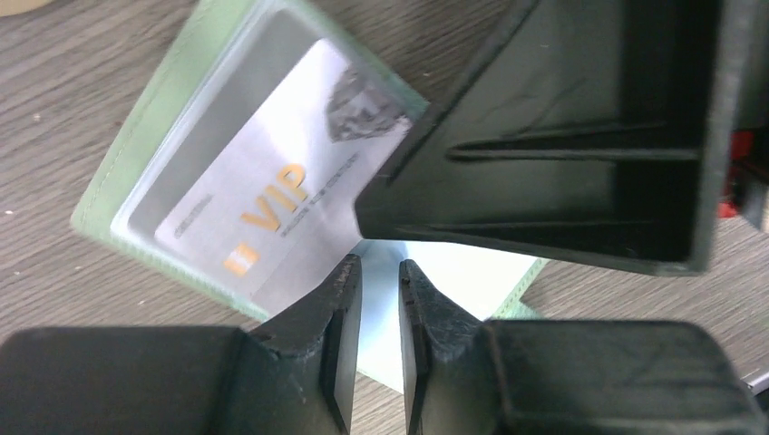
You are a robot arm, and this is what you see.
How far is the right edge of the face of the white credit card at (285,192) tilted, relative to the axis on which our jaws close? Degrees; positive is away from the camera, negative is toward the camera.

11

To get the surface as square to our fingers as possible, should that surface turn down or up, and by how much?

turn it down by 34 degrees

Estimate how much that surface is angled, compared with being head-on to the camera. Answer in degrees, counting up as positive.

-12

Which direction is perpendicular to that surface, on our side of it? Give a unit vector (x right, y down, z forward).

x=0.19, y=0.26, z=-0.95

